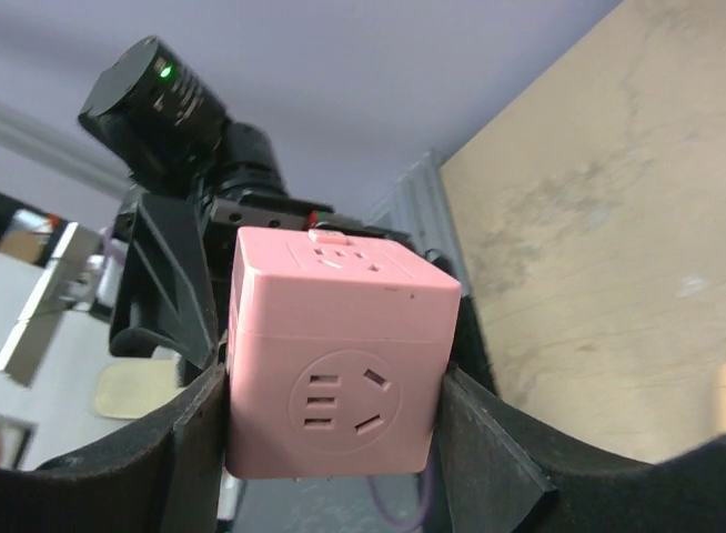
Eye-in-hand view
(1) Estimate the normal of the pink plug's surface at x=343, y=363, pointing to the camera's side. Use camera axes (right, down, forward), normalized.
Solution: (0.24, 0.19, -0.95)
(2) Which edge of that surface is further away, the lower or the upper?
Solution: lower
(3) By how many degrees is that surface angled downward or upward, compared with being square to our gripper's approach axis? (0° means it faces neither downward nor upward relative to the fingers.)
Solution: 35° up
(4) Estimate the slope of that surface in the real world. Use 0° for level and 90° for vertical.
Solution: 76°
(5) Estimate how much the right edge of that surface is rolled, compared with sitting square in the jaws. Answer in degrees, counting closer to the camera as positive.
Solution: -12
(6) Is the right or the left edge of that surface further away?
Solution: right
